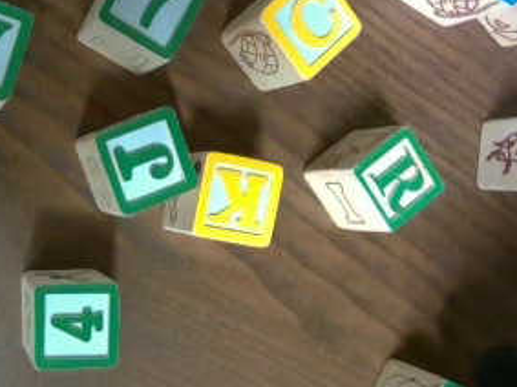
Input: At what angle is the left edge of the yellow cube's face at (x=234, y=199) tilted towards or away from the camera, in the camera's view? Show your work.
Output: Normal (right, down, forward): (0.50, 0.05, -0.86)
Result: Towards the camera by 28°
